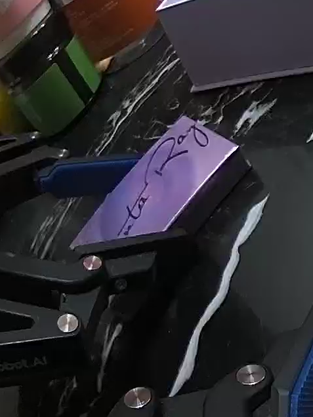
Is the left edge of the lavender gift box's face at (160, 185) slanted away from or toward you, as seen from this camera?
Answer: away from me
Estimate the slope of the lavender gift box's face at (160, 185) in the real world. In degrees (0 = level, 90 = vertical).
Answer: 1 deg
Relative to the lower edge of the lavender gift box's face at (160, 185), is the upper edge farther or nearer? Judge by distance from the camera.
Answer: farther
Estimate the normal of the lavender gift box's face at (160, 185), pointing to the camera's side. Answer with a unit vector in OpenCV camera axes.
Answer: (-0.57, -0.51, -0.64)
